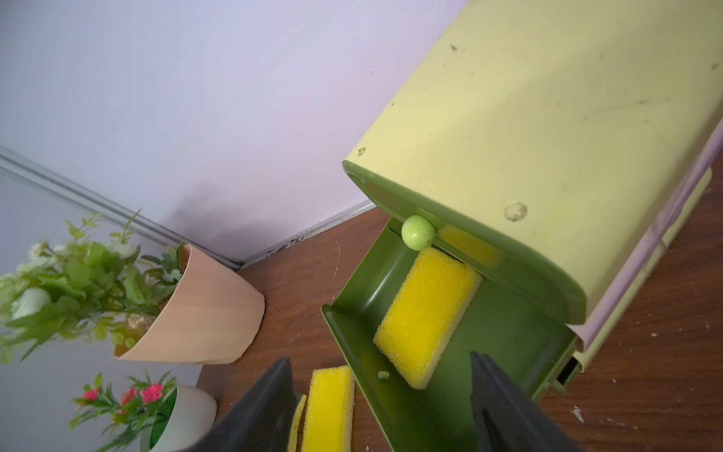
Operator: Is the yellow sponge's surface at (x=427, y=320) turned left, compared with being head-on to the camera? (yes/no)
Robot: Yes
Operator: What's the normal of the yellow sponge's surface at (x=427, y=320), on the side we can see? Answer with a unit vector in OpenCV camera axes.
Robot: x=-0.55, y=-0.47, z=-0.69
